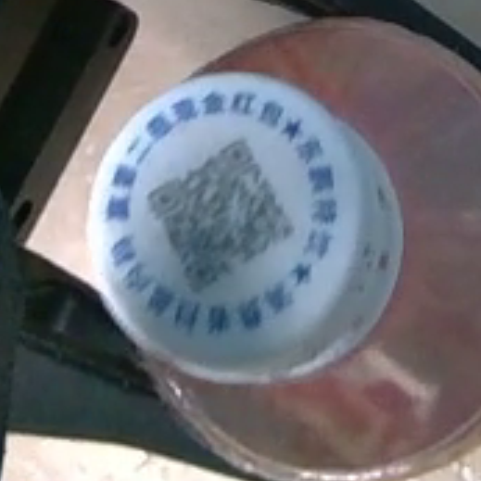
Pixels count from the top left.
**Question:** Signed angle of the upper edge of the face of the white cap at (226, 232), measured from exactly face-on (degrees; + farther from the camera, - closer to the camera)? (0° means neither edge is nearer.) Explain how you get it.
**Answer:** Normal (right, down, forward): x=-0.25, y=-0.03, z=-0.97
Result: 2

